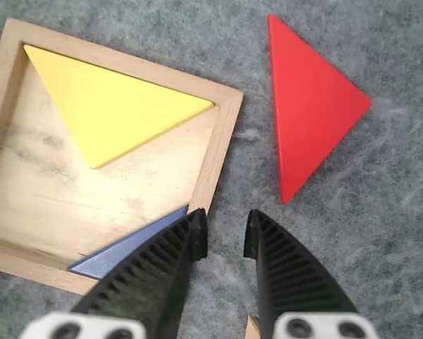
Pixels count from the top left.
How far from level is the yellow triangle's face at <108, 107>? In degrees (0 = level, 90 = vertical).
1°.
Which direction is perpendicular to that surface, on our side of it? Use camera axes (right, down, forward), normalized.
x=-0.04, y=0.02, z=-1.00
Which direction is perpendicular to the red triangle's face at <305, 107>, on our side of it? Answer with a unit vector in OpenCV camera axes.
x=-0.04, y=0.03, z=-1.00
